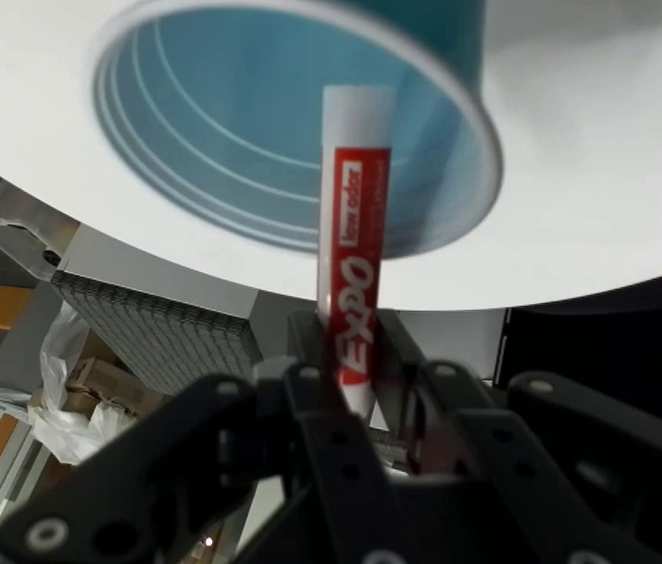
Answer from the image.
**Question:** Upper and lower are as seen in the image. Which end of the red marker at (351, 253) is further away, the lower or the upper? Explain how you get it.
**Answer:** Ends: upper (355, 85); lower (348, 416)
Axis, lower to upper (right, down, forward): (0.01, -0.95, -0.33)
Result: The lower end.

